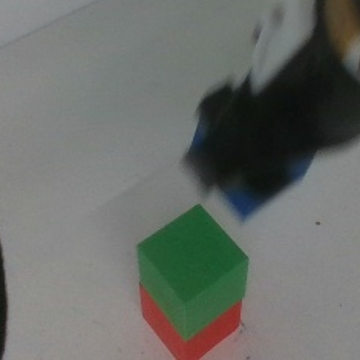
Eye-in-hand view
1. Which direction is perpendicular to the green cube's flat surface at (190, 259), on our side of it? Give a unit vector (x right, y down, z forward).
x=0.03, y=-0.52, z=-0.86
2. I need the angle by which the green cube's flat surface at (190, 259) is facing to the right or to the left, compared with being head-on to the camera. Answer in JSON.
{"direction": "right", "degrees": 3}
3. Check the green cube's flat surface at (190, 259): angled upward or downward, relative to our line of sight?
up
